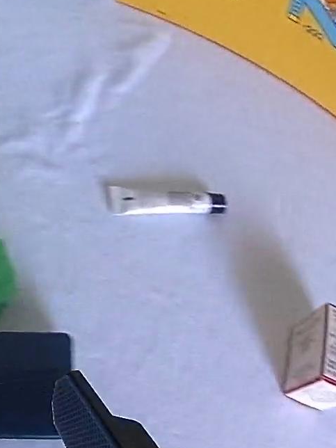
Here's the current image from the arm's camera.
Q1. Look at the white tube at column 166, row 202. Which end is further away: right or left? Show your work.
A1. Ends: left column 104, row 199; right column 227, row 205
Axis, right to left (right, down, forward): (-0.98, -0.03, -0.18)
Result: Right

